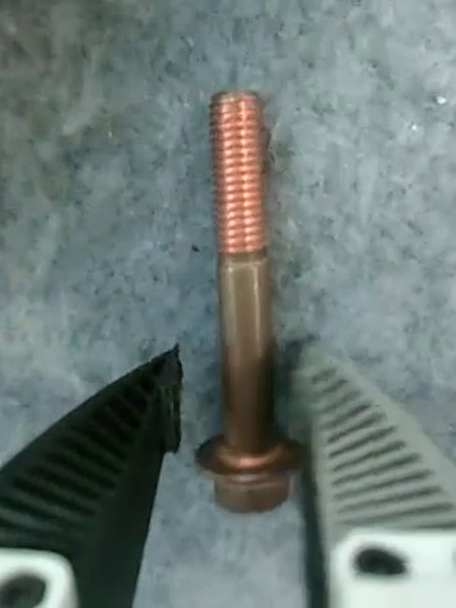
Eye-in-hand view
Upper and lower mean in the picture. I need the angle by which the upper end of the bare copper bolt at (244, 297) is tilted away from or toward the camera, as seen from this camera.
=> Toward the camera by 8°
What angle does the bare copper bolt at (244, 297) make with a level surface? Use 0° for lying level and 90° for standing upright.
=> 9°
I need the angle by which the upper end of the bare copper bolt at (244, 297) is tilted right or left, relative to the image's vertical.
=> Left by 1°
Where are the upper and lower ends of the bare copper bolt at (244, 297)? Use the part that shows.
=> (240, 91) and (249, 510)
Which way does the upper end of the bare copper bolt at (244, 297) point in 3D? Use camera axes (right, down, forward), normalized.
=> (-0.02, -0.99, -0.13)
